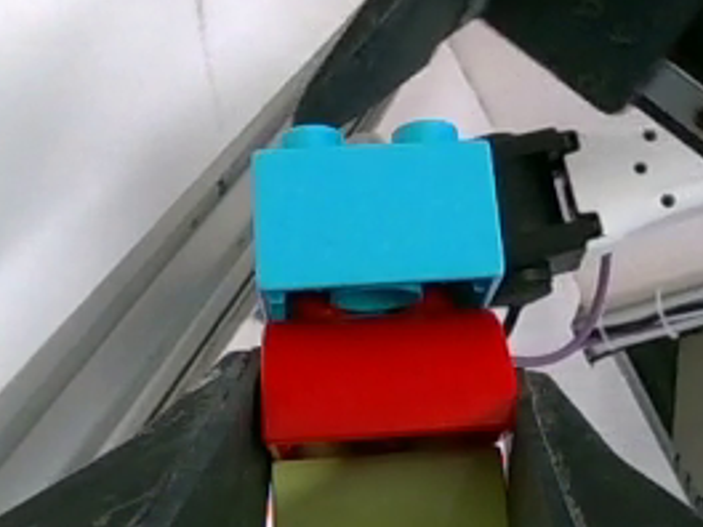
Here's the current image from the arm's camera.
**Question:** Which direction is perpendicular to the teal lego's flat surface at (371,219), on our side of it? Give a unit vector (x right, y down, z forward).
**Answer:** [-0.01, -0.34, -0.94]

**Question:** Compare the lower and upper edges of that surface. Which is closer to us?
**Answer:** lower

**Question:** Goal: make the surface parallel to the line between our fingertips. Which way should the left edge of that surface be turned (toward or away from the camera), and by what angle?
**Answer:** turn it 3° away from the camera

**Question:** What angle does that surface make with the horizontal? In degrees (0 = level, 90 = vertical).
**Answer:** 57°

